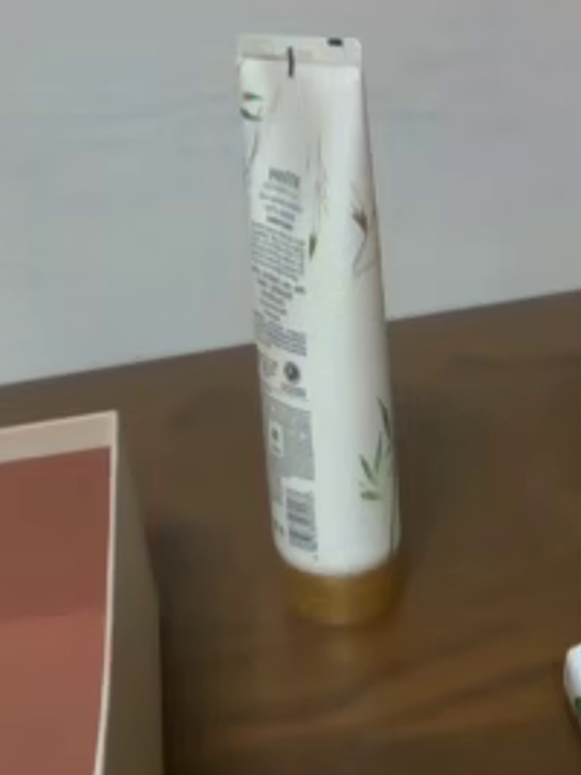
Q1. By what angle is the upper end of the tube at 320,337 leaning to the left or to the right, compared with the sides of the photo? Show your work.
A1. Ends: upper 298,27; lower 340,622
Result: 4° left

